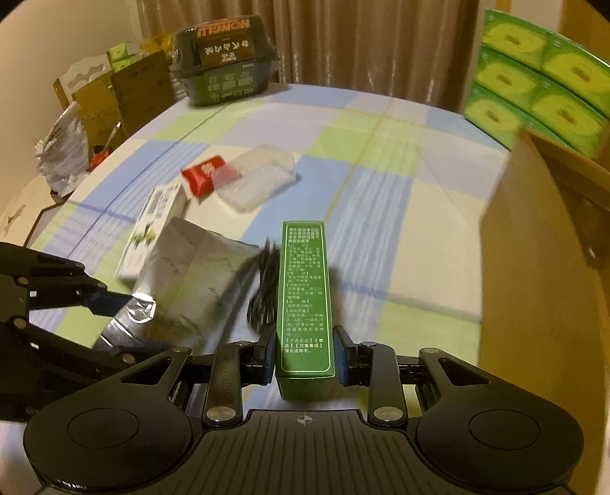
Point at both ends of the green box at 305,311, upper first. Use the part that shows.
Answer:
304,221 and 306,400
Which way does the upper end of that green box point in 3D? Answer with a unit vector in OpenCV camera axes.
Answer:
[-0.01, -0.77, 0.63]
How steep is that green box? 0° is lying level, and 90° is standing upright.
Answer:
0 deg
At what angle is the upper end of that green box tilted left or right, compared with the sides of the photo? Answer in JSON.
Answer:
{"direction": "left", "degrees": 1}
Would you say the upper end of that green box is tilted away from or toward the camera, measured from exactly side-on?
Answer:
away
